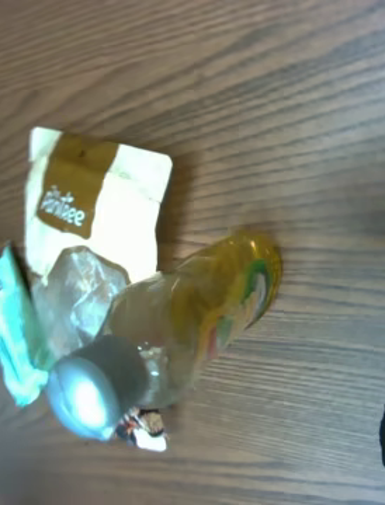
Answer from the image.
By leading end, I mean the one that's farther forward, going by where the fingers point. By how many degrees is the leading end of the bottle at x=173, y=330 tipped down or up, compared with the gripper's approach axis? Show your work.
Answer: Ends: right x=278, y=248; left x=59, y=419
Axis, left to right (right, down, forward): [0.54, -0.32, 0.78]
Fingers: [0.00, -0.42, 0.91]
Result: 3° down
